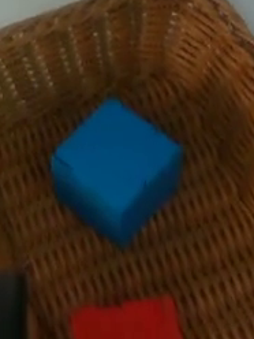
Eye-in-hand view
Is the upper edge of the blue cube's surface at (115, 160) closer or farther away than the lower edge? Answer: Farther away.
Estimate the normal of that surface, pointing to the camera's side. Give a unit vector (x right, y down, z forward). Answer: [0.02, -0.44, -0.90]
